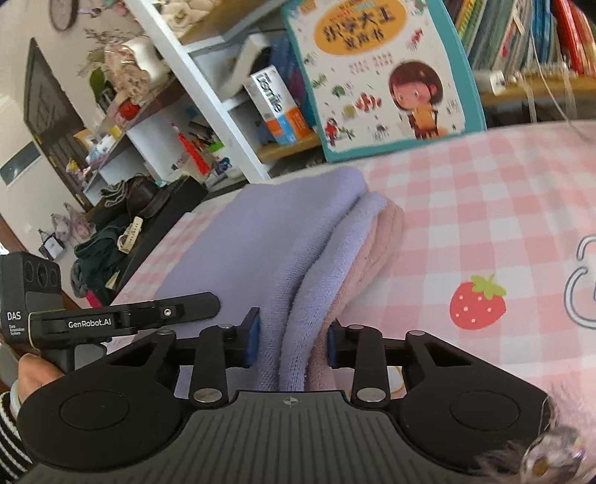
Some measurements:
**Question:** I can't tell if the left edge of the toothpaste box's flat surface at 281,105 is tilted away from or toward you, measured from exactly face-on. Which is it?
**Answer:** toward

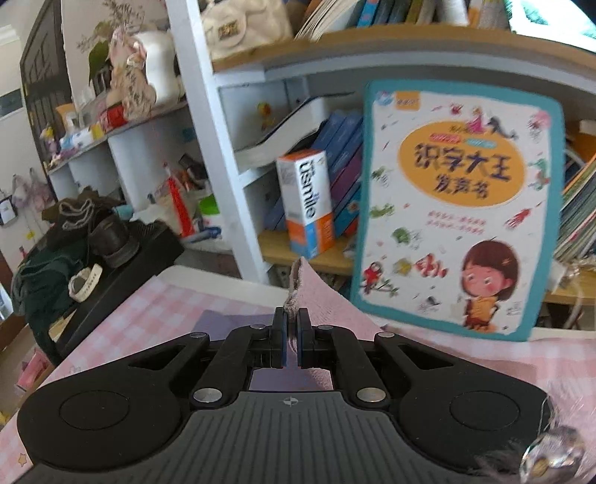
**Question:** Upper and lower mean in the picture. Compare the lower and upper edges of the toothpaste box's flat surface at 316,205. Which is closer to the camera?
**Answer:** upper

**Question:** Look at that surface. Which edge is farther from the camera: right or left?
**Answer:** right

